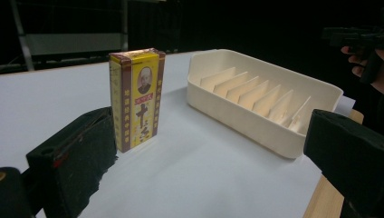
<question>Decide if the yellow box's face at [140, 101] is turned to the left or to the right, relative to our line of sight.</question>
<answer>right</answer>
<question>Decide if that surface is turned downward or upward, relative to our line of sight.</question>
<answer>down</answer>
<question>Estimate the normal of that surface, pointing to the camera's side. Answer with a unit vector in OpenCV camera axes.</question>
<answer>(0.77, 0.43, -0.48)</answer>
